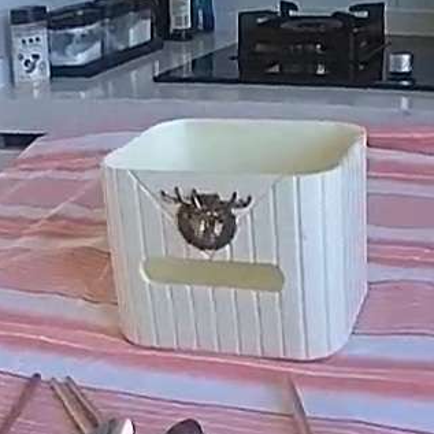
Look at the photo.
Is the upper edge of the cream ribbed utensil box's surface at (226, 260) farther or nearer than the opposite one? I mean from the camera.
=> nearer
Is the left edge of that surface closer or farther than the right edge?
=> farther
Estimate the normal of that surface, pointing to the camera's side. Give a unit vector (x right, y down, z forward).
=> x=-0.34, y=0.35, z=-0.87
